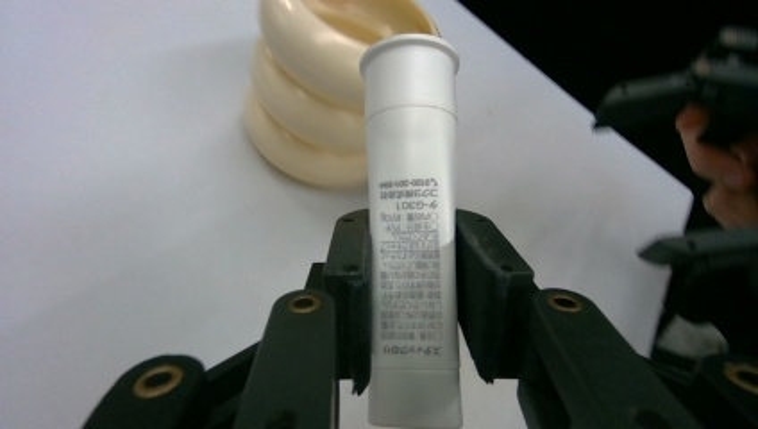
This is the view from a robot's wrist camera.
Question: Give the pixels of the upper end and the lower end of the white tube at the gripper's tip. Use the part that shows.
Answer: (408, 34) and (420, 426)

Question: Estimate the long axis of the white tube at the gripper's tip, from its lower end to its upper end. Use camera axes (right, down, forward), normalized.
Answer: [-0.01, -0.98, 0.19]

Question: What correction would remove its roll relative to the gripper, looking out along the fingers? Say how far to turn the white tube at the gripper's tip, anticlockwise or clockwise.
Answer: turn it 1 degree clockwise

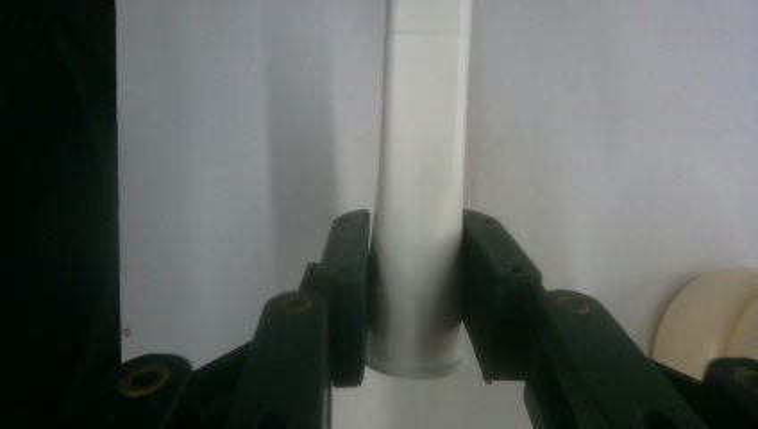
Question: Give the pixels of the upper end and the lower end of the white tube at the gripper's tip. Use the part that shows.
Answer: (430, 0) and (406, 376)

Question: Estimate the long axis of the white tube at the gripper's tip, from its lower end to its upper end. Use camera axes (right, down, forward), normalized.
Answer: [0.06, -1.00, 0.00]

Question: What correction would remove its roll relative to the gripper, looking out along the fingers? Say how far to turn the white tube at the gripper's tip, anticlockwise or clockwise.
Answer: turn it 4 degrees anticlockwise

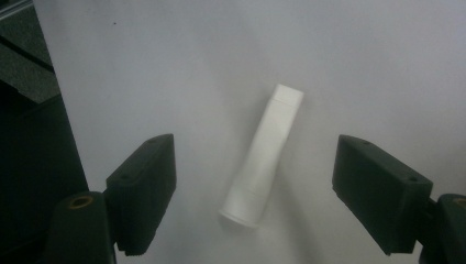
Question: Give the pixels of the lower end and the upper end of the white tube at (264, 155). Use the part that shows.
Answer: (238, 224) and (288, 87)

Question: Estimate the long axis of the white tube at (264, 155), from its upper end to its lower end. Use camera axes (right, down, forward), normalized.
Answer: [-0.37, 0.91, -0.18]

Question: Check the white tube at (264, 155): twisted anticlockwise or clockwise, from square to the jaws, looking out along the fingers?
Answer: clockwise

